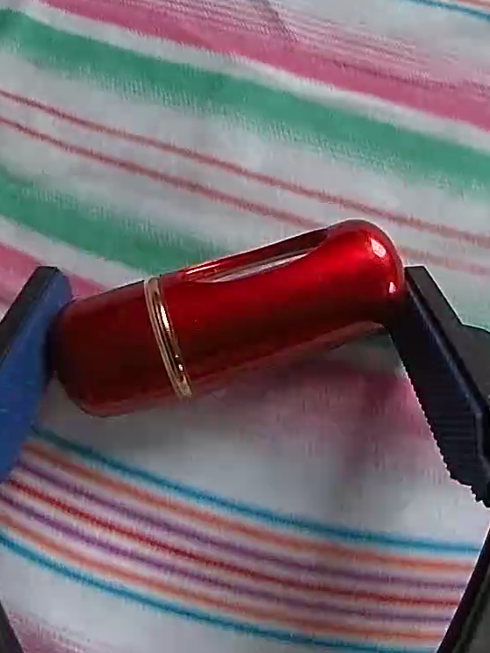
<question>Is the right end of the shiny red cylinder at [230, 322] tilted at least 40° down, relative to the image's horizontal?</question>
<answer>no</answer>
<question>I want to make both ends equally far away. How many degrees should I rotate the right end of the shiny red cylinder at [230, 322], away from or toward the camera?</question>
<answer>turn it toward the camera by 1°</answer>
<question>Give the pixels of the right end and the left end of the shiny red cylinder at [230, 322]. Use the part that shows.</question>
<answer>[400, 259] and [55, 372]</answer>
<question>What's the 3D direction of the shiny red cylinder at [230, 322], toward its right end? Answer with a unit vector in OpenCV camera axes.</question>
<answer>x=0.95, y=-0.32, z=0.03</answer>
